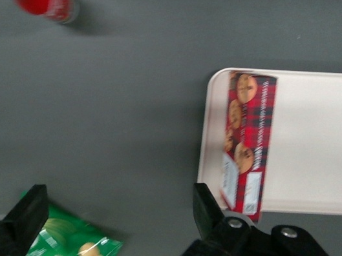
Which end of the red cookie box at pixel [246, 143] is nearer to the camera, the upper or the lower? the upper end
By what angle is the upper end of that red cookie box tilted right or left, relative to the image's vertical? right by 6°
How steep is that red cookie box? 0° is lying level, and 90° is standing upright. 3°
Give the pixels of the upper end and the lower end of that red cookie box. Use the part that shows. [253, 72] and [238, 217]
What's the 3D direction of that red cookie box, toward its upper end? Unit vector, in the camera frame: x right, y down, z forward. (0.06, -0.97, -0.24)
